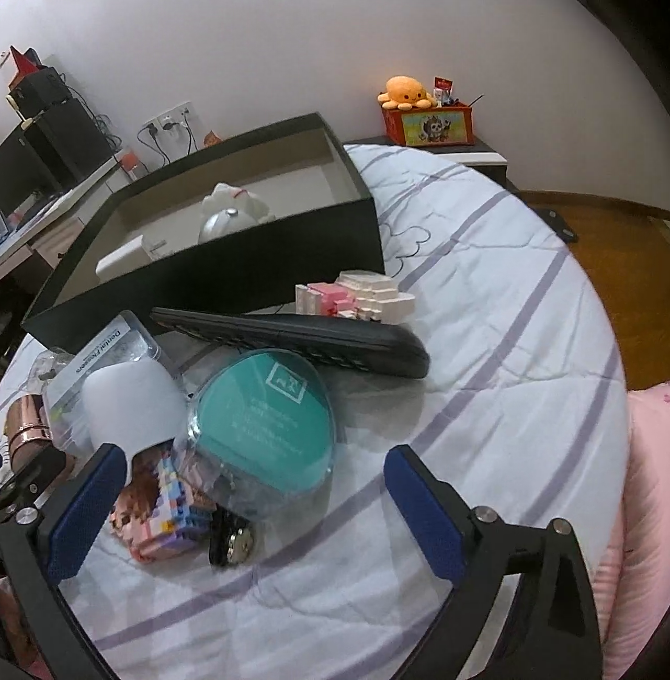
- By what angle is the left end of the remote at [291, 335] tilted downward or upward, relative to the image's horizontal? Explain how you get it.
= Ends: left [149, 319]; right [431, 355]
Result: 7° upward
